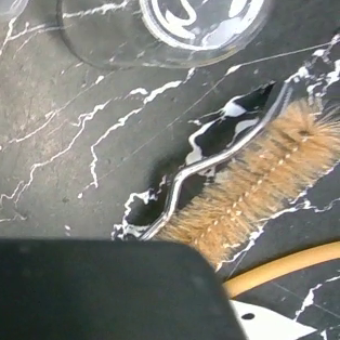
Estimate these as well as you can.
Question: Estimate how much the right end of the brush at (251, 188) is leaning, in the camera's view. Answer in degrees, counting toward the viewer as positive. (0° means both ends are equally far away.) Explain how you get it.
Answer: Ends: right (332, 113); left (182, 255)
Axis, left to right (right, down, forward): [0.64, -0.77, -0.05]
Result: 0

